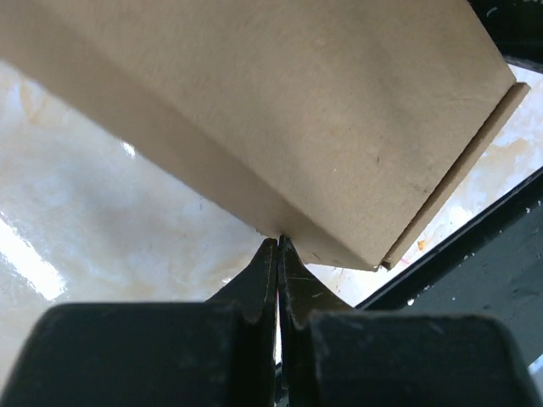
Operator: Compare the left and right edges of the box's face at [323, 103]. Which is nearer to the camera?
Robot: Left
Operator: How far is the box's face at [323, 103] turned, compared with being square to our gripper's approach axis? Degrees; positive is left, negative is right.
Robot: -21
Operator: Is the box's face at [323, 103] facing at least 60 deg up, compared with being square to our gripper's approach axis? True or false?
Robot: False
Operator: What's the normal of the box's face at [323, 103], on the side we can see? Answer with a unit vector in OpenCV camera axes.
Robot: (0.28, 0.24, -0.93)
